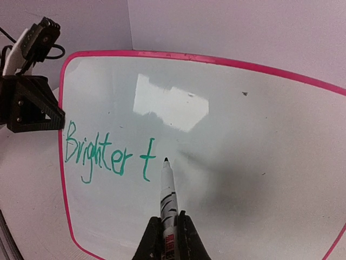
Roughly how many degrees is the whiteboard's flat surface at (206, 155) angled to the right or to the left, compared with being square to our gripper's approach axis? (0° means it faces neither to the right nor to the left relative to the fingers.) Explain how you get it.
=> Normal (right, down, forward): x=-0.24, y=0.19, z=-0.95
Fingers: x=-0.02, y=-0.44, z=0.90
Result: left by 16 degrees
